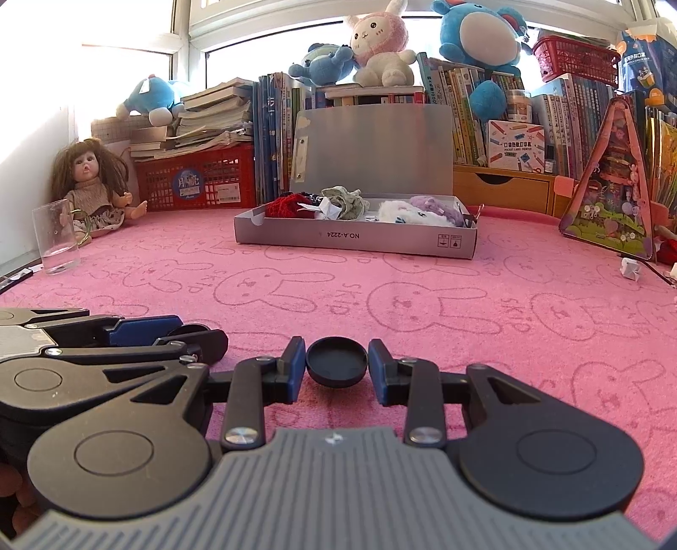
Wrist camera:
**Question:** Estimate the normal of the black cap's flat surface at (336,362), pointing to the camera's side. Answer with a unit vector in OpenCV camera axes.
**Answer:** [0.04, -0.39, -0.92]

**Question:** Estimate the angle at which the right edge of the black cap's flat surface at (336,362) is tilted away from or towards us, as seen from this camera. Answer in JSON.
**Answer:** {"direction": "away", "degrees": 2}

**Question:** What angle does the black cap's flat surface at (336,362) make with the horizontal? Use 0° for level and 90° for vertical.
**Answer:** 44°

